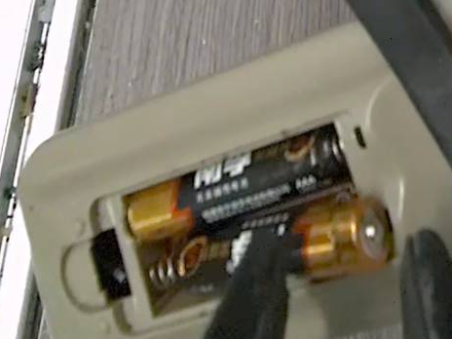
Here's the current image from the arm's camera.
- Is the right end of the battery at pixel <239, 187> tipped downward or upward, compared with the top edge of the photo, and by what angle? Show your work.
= Ends: right <343, 152>; left <127, 226>
Result: 19° upward
